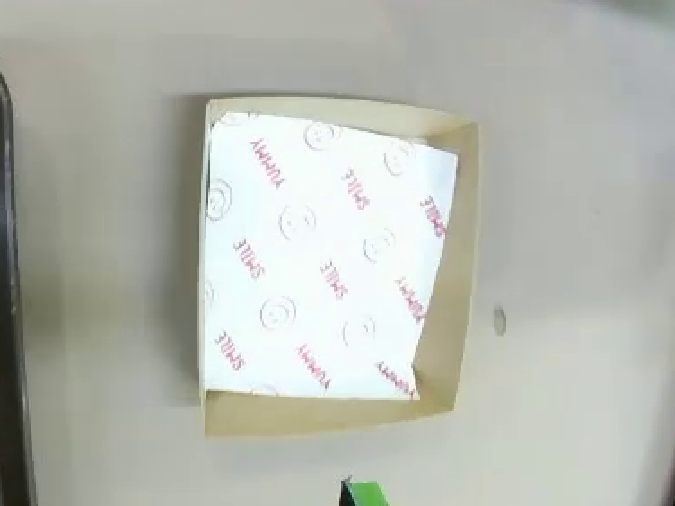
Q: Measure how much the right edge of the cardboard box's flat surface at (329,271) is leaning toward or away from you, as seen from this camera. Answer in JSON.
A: {"direction": "away", "degrees": 23}
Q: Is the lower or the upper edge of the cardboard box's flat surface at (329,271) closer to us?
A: The upper edge
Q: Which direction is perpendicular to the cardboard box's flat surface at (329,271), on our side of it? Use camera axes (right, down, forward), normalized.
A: (0.40, 0.16, -0.90)
